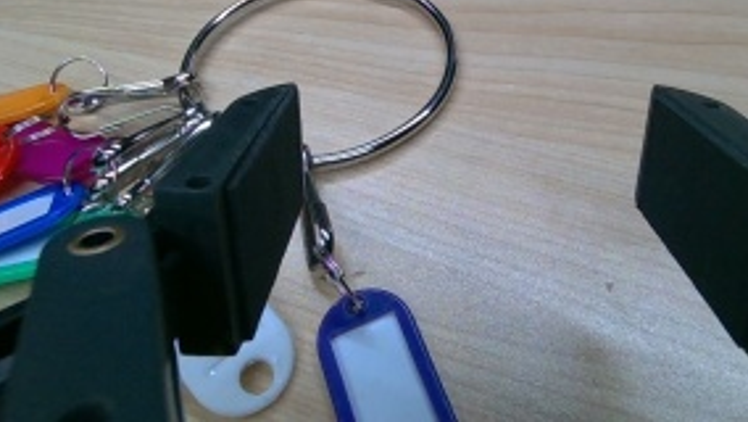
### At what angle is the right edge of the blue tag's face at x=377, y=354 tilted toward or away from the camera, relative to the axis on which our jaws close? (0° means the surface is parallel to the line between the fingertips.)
4° toward

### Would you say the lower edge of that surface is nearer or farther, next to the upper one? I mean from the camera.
nearer

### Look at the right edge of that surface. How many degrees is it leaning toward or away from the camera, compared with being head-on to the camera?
8° toward

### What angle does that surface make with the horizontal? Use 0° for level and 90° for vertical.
1°

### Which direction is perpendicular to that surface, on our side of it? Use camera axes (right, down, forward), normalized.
x=-0.13, y=-0.51, z=-0.85

